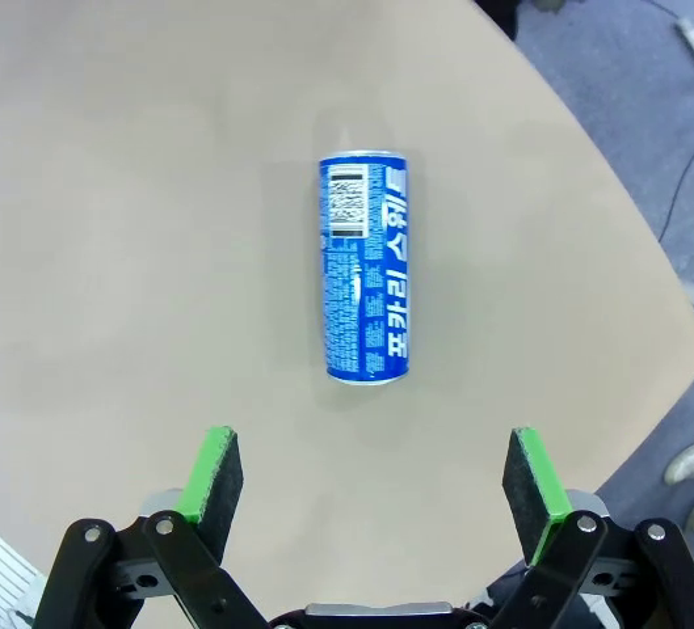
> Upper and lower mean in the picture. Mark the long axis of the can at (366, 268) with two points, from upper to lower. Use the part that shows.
(364, 152) and (369, 384)
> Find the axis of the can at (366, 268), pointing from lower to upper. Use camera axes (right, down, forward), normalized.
x=-0.03, y=-0.98, z=-0.18
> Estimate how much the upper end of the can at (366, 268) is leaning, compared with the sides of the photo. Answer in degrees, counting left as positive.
1
